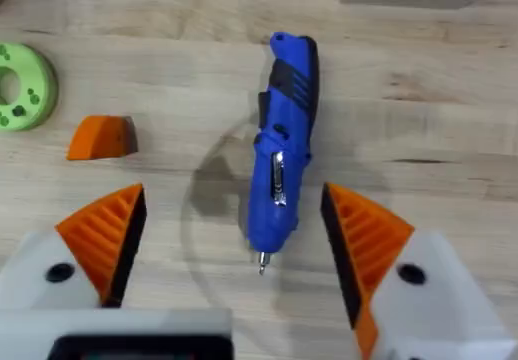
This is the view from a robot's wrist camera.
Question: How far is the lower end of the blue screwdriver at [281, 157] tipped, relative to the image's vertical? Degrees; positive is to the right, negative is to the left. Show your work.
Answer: Ends: lower [263, 274]; upper [299, 33]
Result: -8

